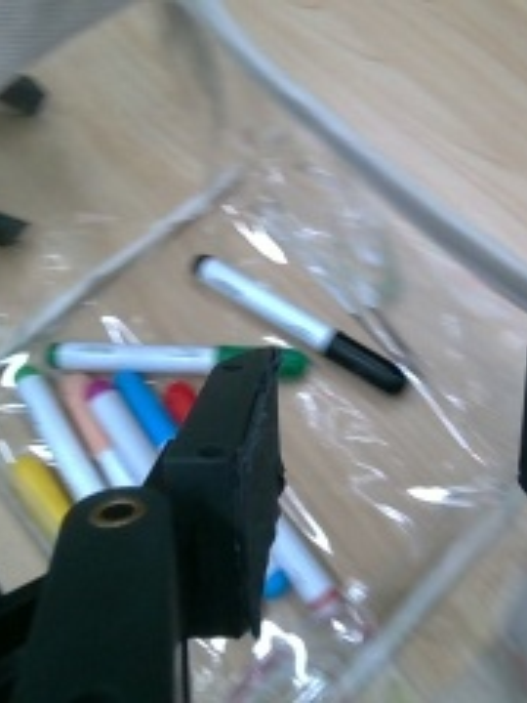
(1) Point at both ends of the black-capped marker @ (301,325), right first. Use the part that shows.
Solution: (404,386) and (194,262)
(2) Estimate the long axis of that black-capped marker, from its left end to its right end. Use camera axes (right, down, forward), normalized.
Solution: x=0.80, y=0.50, z=-0.33
